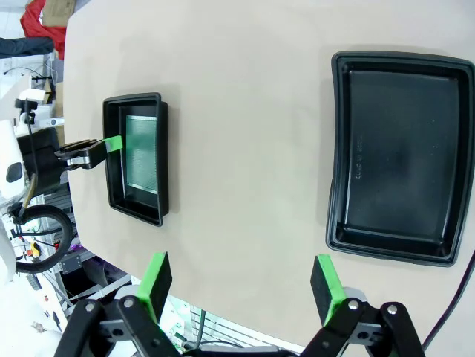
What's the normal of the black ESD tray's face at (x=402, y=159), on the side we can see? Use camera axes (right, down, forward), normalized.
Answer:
[-0.50, 0.19, -0.85]
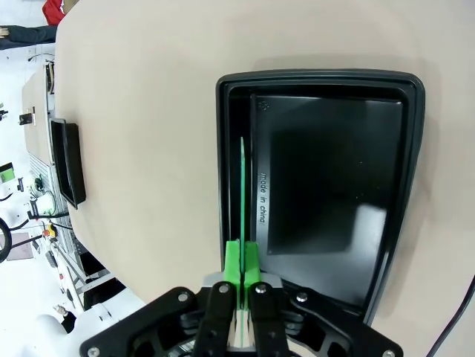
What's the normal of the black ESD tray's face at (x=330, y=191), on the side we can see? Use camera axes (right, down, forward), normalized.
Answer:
[-0.60, 0.22, -0.76]
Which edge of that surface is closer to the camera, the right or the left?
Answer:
Right.
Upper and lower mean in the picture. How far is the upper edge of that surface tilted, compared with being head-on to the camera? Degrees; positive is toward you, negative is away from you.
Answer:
16
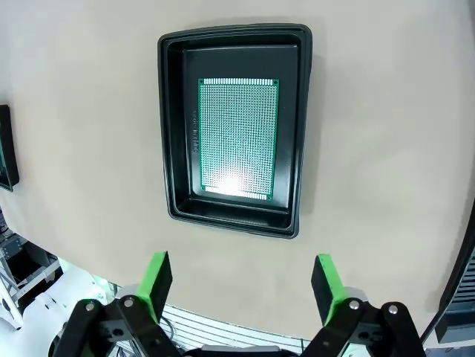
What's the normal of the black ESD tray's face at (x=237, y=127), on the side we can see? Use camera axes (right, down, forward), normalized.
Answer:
[-0.30, 0.33, -0.90]
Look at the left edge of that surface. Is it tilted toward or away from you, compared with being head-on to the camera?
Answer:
Away.
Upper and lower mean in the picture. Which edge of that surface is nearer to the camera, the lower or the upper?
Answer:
Upper.
